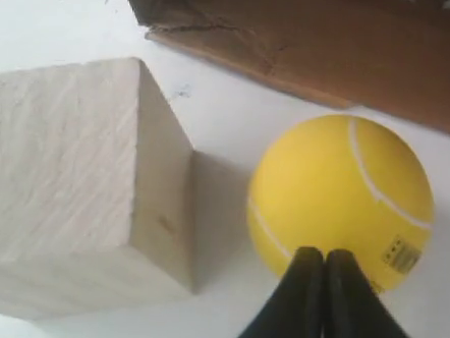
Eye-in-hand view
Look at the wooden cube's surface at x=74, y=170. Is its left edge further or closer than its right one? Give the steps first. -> Normal (right, down, forward): (-0.19, -0.45, -0.87)
Result: further
